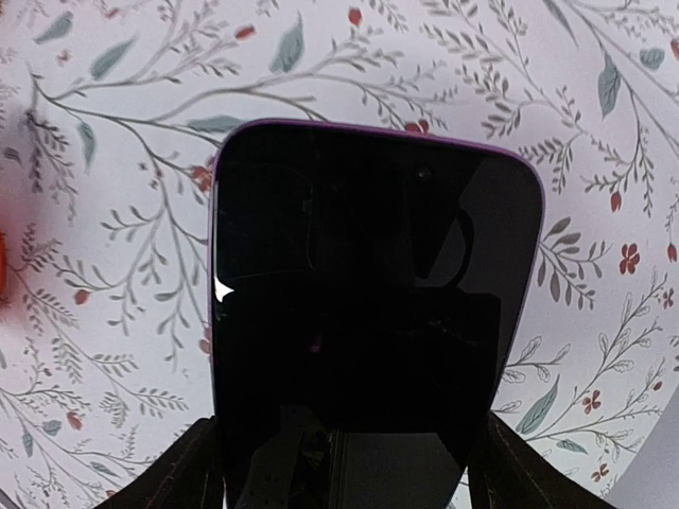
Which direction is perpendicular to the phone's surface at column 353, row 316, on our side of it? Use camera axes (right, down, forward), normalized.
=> [0.01, 0.20, -0.98]
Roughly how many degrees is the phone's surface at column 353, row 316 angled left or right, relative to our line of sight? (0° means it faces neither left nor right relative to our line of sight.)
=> Right by 3°
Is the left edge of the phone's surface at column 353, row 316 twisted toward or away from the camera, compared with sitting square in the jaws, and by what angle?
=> Toward the camera by 1°
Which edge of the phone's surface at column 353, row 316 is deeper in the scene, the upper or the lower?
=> The lower edge
